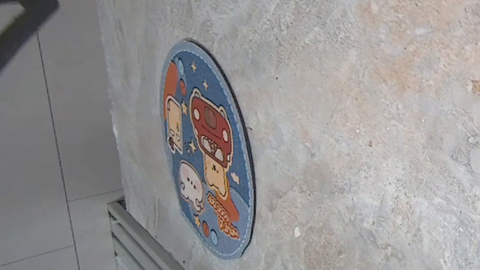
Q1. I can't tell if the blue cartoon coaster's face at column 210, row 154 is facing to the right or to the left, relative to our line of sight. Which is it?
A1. to the left

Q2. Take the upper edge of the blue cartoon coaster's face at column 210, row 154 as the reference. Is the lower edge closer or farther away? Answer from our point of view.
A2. farther away

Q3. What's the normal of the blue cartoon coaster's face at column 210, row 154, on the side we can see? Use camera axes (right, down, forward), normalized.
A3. [-0.91, 0.19, -0.36]

